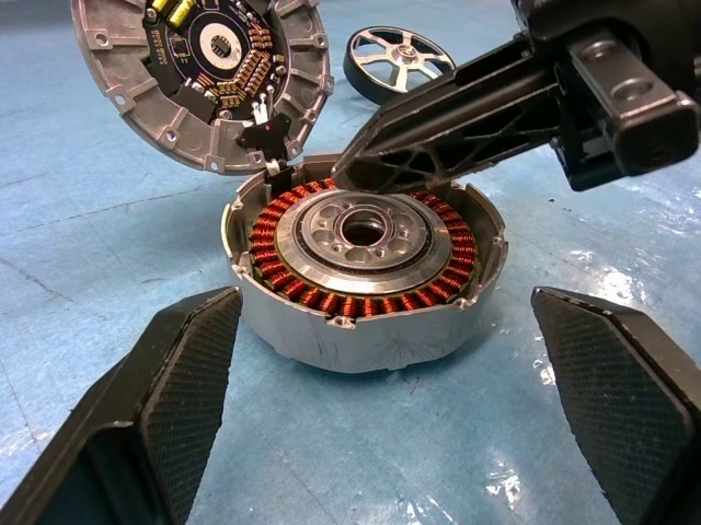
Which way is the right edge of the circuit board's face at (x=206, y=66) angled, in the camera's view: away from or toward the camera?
Away from the camera
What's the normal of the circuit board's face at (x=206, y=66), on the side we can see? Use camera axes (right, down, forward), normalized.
x=0.65, y=0.07, z=-0.76
